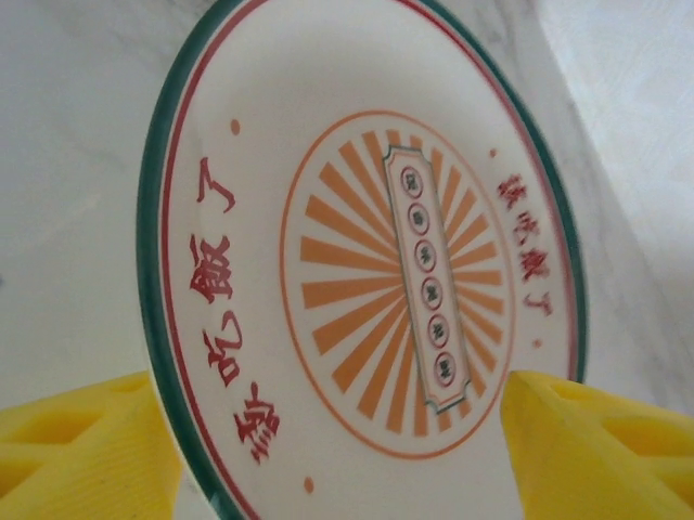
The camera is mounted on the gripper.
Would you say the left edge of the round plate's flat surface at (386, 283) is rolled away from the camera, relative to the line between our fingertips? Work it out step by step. Normal (right, down, forward): [0.59, -0.17, -0.79]
Line between the fingertips: [1.00, 0.01, -0.01]
Result: no
